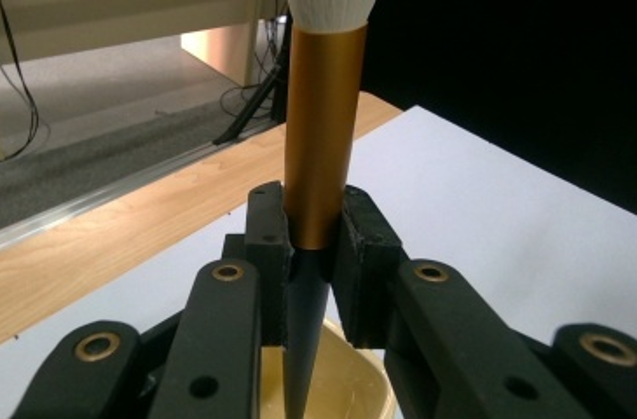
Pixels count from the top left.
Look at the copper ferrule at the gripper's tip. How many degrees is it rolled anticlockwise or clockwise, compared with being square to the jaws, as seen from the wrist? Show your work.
Ends: lower (308, 249); upper (329, 23)
Axis, upper to lower (right, down, forward): x=-0.09, y=0.89, z=0.44
Fingers: x=-0.13, y=-0.30, z=0.95
Result: clockwise by 2°
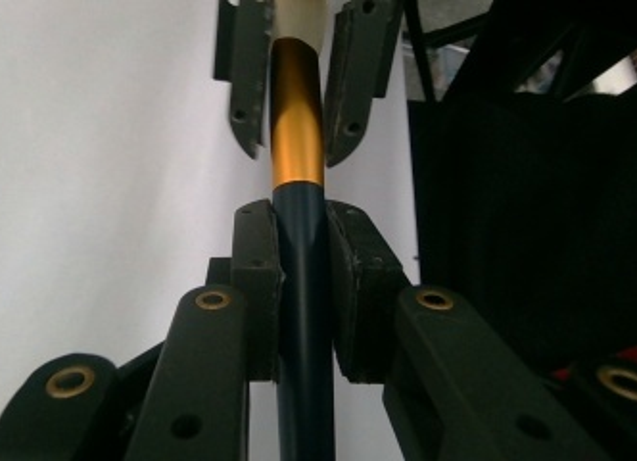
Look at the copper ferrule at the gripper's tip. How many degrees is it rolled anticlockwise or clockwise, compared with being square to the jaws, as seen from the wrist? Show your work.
Ends: upper (292, 37); lower (298, 186)
Axis, lower to upper (right, down, forward): x=-0.04, y=-0.97, z=0.22
Fingers: x=-0.14, y=-0.30, z=0.94
Result: anticlockwise by 1°
